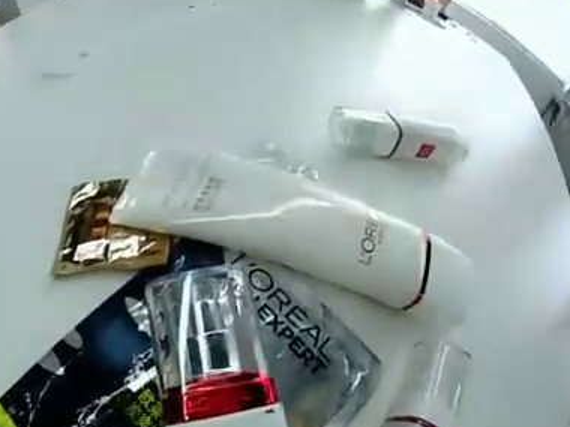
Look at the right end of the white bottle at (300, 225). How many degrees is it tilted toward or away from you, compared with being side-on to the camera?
4° toward me
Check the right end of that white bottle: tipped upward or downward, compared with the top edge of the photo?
downward
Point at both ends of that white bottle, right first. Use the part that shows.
(469, 301) and (120, 178)
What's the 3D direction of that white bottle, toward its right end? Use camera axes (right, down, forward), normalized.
[0.95, 0.30, -0.10]
